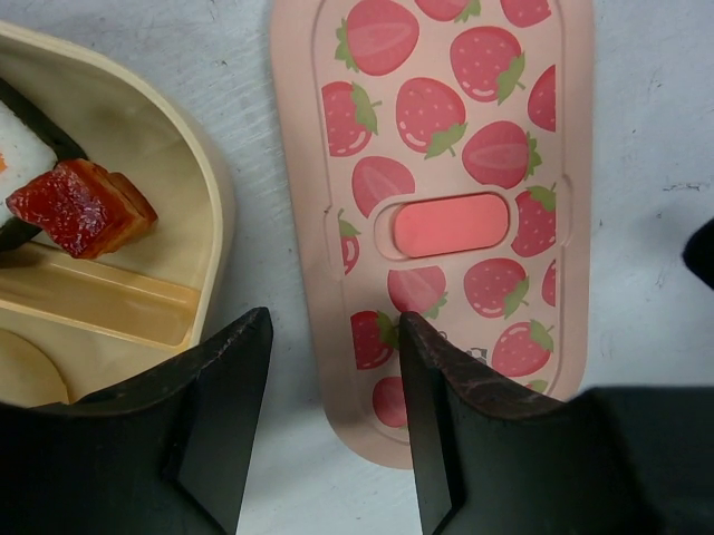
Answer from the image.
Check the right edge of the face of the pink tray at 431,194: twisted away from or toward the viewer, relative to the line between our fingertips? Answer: away from the viewer
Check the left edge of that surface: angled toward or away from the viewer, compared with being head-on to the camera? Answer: toward the viewer
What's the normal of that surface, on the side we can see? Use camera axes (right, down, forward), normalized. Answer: x=0.15, y=0.24, z=-0.96
